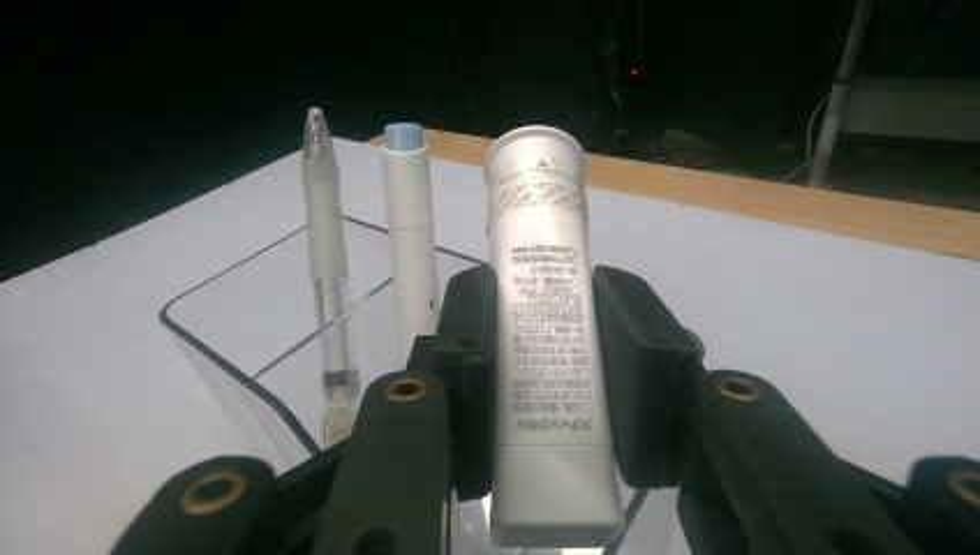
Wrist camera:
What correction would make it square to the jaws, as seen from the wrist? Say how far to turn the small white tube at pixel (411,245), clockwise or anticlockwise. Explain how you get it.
Ends: upper (407,123); lower (416,363)
Axis, lower to upper (right, down, forward): x=0.01, y=-0.96, z=-0.28
Fingers: x=0.00, y=-0.31, z=0.95
Result: 0 degrees
